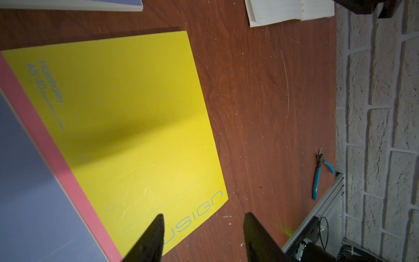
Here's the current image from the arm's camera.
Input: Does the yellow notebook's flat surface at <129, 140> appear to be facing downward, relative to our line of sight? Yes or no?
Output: yes
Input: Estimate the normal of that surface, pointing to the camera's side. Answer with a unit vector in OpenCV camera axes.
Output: [0.55, 0.10, -0.83]
